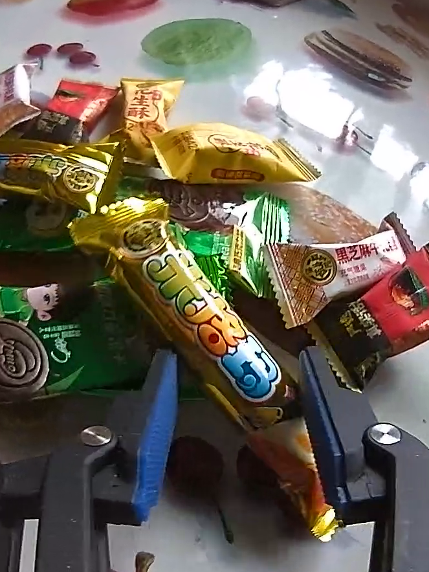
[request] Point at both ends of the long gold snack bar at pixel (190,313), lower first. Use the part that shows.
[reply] (283,424) and (101,198)
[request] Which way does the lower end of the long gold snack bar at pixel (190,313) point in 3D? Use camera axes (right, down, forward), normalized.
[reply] [0.63, 0.75, -0.19]
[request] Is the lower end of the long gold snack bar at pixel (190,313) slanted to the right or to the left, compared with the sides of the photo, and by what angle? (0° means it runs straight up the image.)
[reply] 39 deg right
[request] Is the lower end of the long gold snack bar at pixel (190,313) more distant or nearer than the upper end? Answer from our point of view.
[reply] nearer
